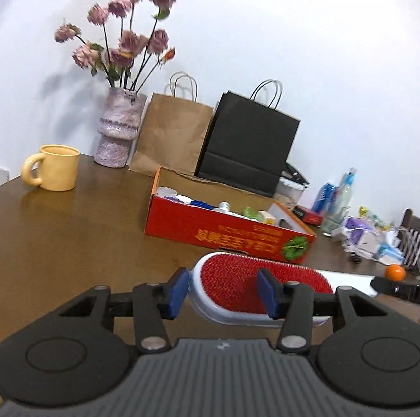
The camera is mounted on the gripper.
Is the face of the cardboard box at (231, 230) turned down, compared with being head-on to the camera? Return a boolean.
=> true
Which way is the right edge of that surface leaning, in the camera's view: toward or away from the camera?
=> away
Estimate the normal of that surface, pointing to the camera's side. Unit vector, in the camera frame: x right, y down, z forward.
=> x=0.15, y=0.40, z=-0.91
